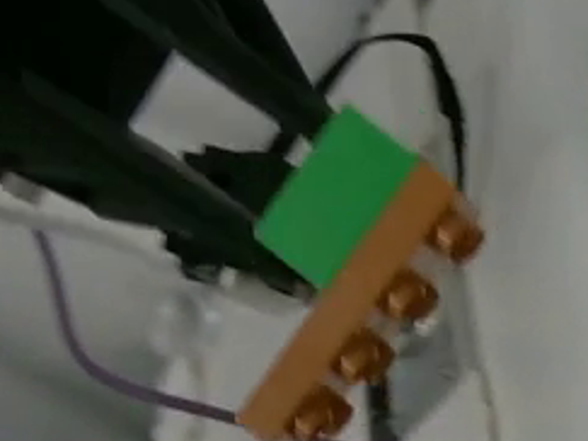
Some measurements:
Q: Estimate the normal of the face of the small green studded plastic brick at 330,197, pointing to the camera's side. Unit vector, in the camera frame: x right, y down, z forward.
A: [-0.33, -0.15, -0.93]
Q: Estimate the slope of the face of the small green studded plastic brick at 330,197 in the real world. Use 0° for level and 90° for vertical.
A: 51°
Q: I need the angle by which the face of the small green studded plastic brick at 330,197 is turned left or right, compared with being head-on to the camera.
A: 17° left
